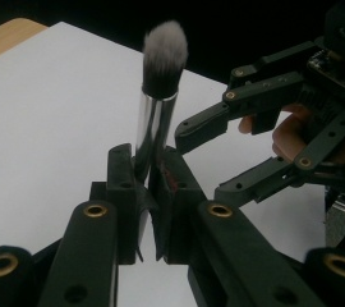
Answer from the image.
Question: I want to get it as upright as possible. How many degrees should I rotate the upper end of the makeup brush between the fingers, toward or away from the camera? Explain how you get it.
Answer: Ends: upper 173,20; lower 142,182
Axis, lower to upper (right, down, forward): [0.19, -0.71, -0.68]
Up: [0.28, -0.65, -0.71]
Result: turn it 3° toward the camera

